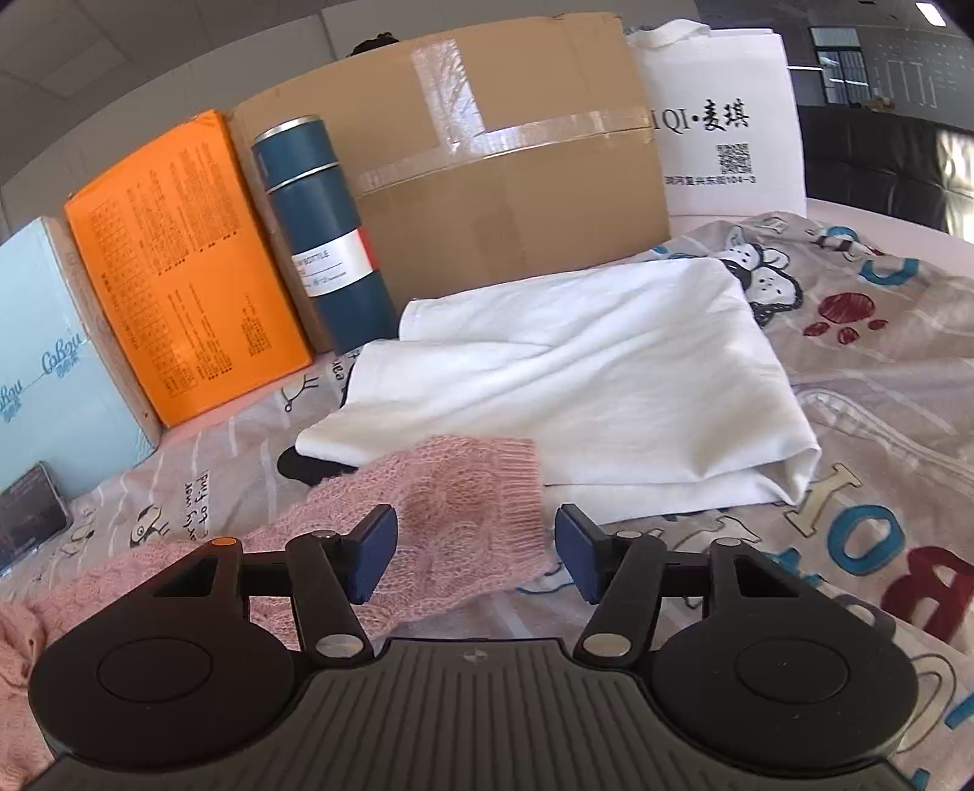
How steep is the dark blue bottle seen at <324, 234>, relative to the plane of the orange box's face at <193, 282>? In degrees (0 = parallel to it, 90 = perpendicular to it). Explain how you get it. Ends: upper <282, 123>; lower <370, 346>
Axis, lower to upper (right, down, forward): [-0.27, -0.82, -0.51]
Other normal: [0.25, 0.42, -0.87]
Result: 2 degrees
